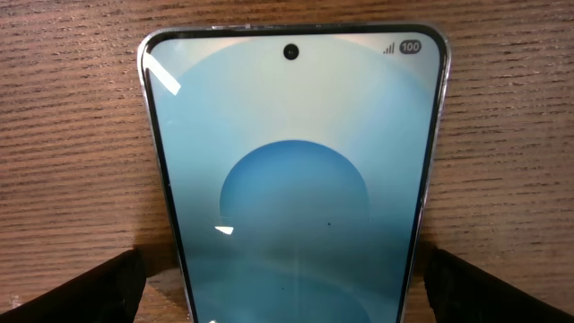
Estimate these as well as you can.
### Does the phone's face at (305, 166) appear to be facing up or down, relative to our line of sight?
down

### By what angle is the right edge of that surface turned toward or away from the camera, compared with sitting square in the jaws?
0°

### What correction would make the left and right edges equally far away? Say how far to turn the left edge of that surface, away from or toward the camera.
turn it away from the camera by 3°

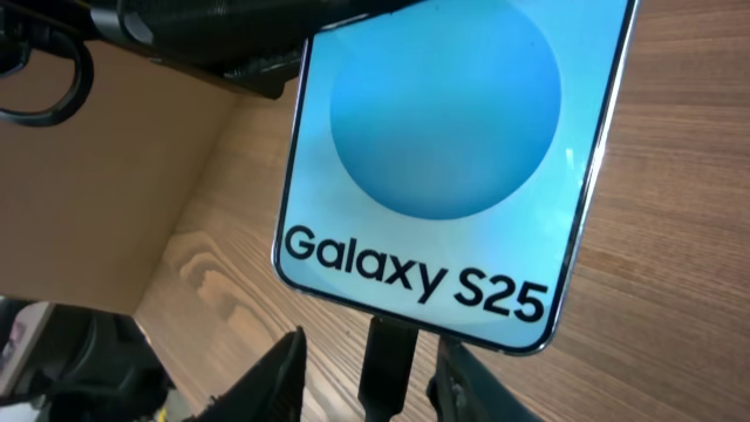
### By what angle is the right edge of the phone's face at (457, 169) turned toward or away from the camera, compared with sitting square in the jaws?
toward by 19°

